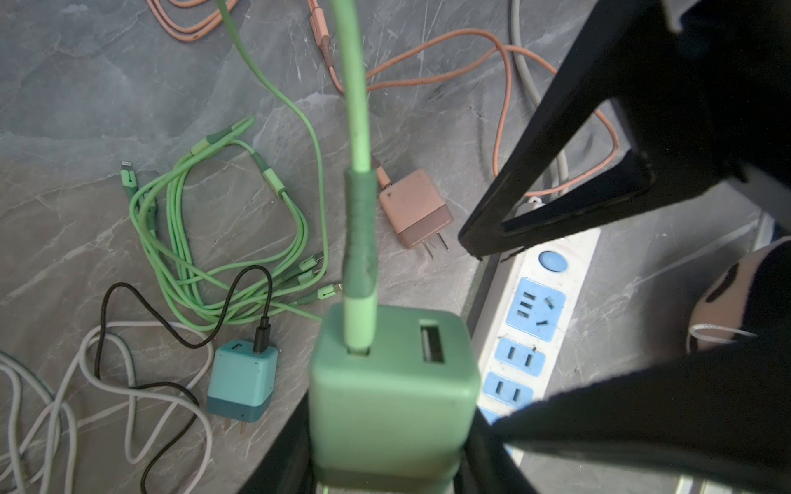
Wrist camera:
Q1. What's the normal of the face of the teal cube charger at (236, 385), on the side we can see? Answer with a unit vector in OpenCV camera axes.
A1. (0.01, -0.01, -1.00)

